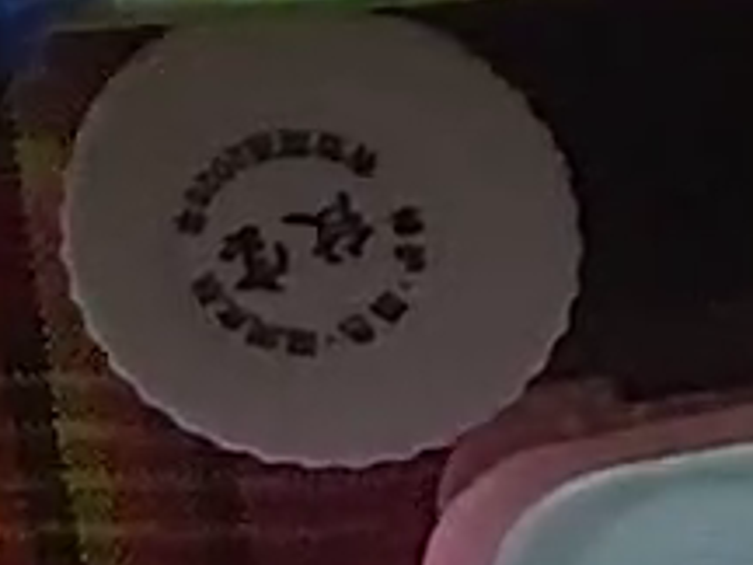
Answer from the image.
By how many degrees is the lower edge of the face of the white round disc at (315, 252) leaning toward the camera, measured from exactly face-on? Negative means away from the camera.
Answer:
-9
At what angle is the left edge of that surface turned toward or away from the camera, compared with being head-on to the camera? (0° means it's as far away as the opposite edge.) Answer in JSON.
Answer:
{"direction": "none", "degrees": 0}
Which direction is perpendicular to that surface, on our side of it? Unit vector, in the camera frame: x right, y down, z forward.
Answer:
[0.02, 0.18, -0.98]
